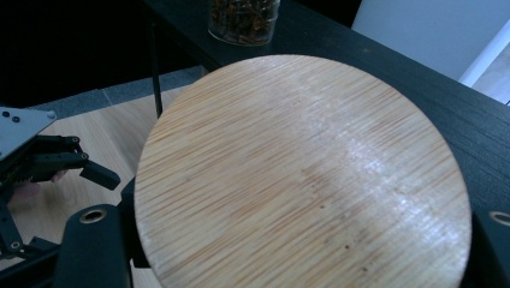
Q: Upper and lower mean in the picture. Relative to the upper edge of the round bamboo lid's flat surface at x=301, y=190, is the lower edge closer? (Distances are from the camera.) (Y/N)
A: Y
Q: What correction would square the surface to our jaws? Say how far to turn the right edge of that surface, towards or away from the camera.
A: turn it towards the camera by 1 degree
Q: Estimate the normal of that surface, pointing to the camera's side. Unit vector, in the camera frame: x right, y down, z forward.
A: (0.02, -0.51, -0.86)
